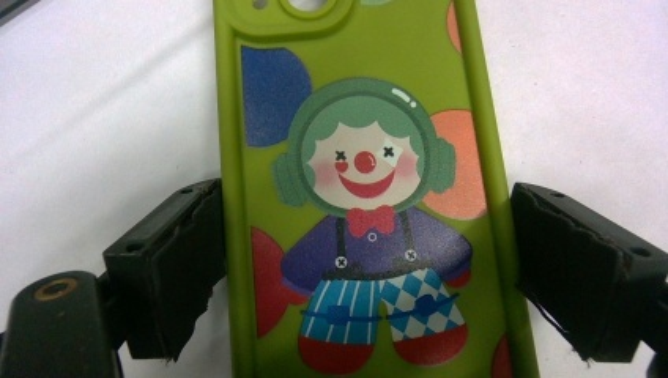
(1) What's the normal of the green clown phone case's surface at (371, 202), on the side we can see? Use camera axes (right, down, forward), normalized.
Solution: (0.01, -0.15, -0.99)
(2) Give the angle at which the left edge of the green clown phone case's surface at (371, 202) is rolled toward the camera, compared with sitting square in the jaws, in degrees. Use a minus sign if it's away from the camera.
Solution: 0
